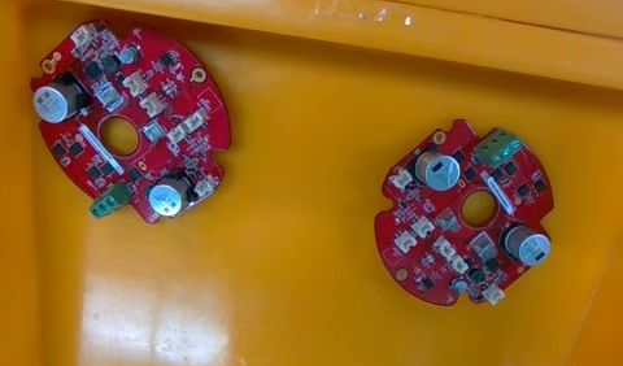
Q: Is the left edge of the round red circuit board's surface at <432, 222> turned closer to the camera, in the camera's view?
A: yes
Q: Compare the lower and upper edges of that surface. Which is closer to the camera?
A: upper
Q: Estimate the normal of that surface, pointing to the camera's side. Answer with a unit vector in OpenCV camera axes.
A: x=0.16, y=0.18, z=-0.97
